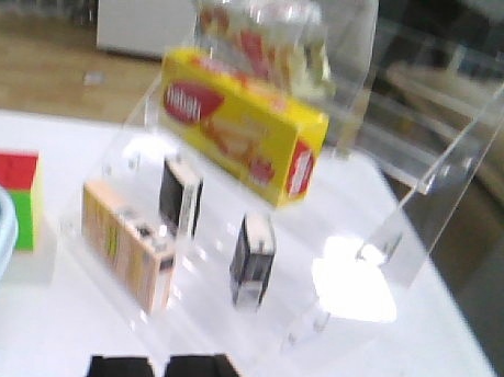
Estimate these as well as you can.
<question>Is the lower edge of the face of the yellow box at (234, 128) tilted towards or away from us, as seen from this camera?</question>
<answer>away</answer>
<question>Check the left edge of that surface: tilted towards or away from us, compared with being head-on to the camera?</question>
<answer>away</answer>
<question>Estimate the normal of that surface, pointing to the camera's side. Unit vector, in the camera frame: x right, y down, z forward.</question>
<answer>x=-0.73, y=0.26, z=-0.63</answer>
